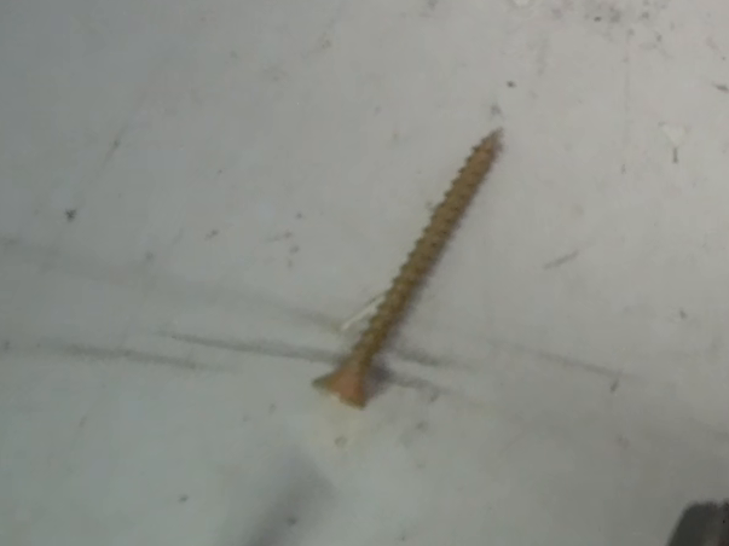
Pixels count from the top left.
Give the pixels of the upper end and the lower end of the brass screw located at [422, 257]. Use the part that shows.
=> [497, 131] and [337, 399]
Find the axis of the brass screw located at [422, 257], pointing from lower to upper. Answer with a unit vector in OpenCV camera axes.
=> [0.50, -0.87, 0.04]
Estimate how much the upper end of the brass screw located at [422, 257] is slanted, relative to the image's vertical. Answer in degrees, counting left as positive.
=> -31
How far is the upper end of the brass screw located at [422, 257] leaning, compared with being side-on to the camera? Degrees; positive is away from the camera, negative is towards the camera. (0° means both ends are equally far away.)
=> 5
